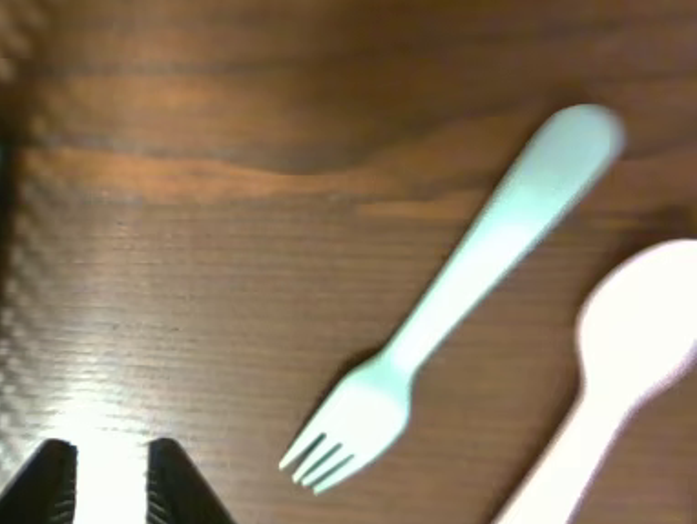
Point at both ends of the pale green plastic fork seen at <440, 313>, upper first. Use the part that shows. <600, 107> and <303, 487>
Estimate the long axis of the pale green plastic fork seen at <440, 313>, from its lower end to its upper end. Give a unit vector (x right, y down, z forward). (0.57, -0.81, 0.11)
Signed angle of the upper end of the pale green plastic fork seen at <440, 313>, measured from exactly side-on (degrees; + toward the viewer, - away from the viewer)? -7
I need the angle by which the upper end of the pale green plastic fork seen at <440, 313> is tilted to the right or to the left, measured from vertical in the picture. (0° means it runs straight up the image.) 38 deg to the right.
